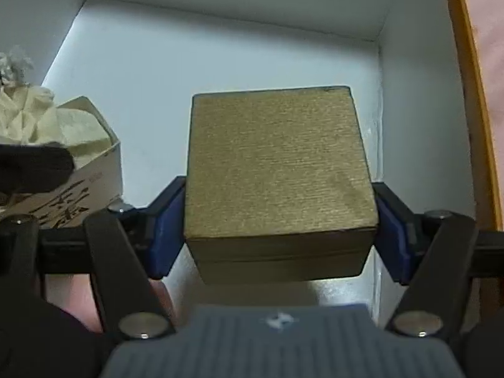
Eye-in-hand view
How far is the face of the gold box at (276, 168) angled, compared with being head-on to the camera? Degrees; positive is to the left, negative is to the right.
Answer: 2
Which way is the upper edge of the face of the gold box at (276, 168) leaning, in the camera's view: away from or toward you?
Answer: Away.
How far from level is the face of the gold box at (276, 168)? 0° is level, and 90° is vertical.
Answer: 13°.
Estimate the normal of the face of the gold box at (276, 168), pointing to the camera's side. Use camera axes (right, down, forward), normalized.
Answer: [-0.07, -0.47, -0.88]
